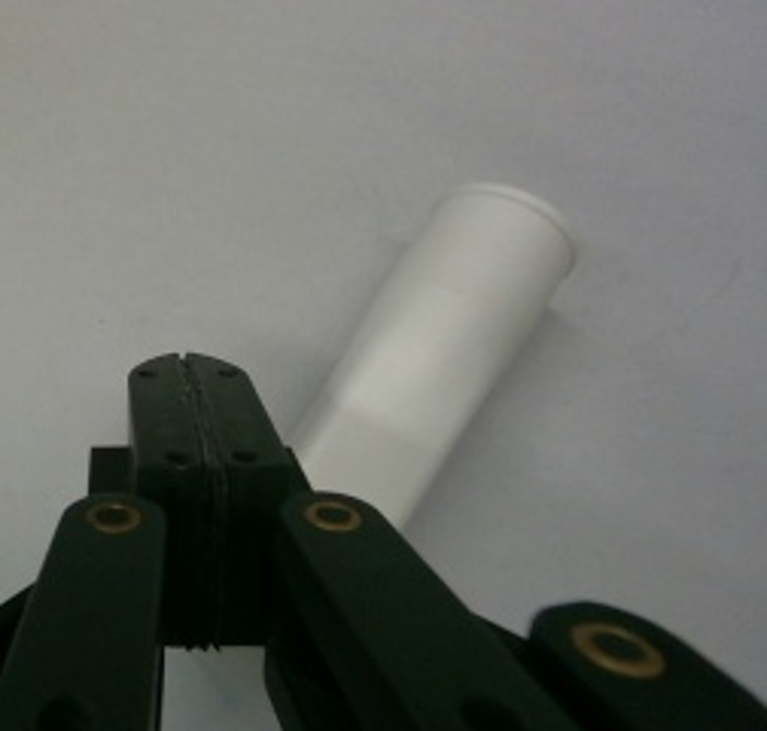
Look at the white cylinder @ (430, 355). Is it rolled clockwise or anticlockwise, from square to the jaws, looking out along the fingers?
clockwise

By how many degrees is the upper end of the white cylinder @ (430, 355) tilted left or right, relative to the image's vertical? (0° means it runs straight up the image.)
right by 30 degrees

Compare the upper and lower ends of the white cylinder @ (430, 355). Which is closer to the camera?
lower

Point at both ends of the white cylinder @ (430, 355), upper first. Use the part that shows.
(525, 192) and (344, 502)

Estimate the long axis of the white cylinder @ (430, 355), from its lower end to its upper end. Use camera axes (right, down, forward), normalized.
(0.47, -0.84, 0.28)

